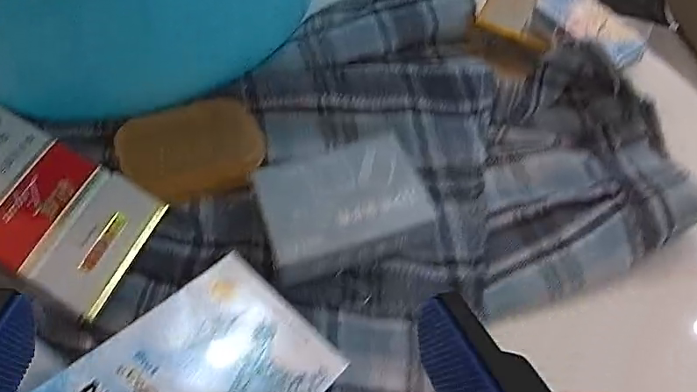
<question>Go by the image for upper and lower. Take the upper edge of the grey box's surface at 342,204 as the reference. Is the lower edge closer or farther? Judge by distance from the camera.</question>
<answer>Closer.</answer>
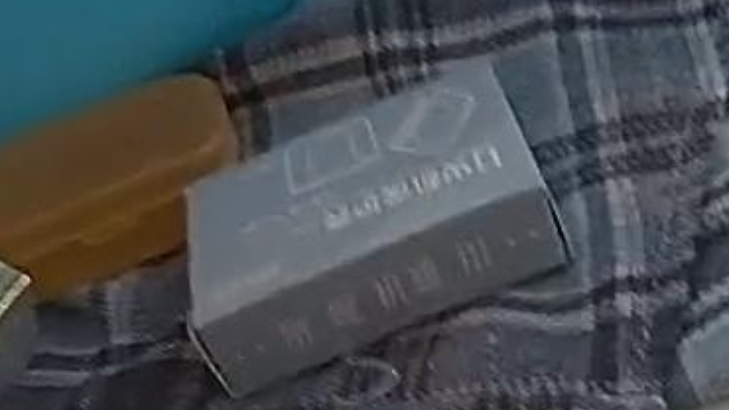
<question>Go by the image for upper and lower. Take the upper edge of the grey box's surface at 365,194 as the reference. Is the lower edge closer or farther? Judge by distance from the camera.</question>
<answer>Closer.</answer>
